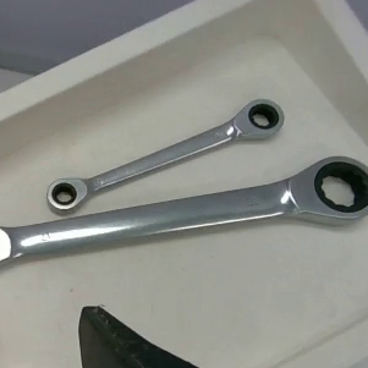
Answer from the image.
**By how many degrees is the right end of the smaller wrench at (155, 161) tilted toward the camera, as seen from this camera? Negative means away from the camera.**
-23

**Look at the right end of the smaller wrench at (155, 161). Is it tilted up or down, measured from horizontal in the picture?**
up

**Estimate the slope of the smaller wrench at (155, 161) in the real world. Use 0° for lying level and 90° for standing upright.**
1 degree

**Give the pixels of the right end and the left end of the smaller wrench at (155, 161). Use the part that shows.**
(282, 112) and (47, 202)

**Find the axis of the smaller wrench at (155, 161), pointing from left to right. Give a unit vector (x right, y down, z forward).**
x=0.85, y=-0.33, z=0.41

